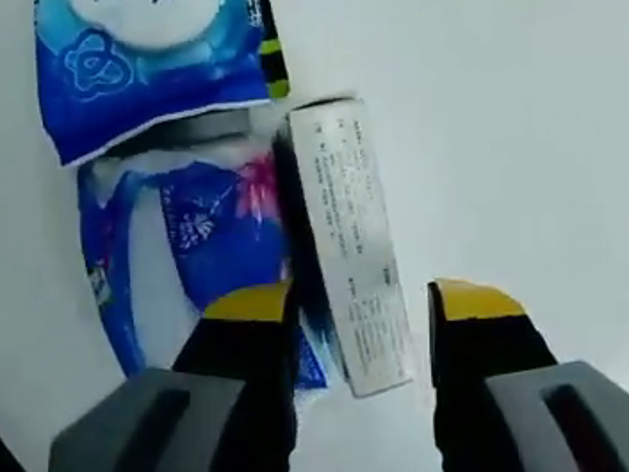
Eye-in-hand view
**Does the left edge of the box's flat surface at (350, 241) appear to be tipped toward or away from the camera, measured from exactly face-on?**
Toward the camera.

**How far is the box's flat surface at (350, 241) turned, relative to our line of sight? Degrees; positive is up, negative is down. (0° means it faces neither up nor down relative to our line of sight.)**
-12

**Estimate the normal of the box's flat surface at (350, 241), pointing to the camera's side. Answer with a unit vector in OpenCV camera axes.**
(0.15, 0.19, -0.97)

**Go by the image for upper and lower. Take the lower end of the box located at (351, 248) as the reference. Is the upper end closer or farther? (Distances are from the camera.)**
Closer.

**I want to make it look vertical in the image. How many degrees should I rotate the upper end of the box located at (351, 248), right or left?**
Turn it right by 13°.

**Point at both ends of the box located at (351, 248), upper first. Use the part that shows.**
(319, 103) and (387, 391)

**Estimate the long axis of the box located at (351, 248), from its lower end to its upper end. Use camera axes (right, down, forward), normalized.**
(-0.22, -0.95, -0.22)

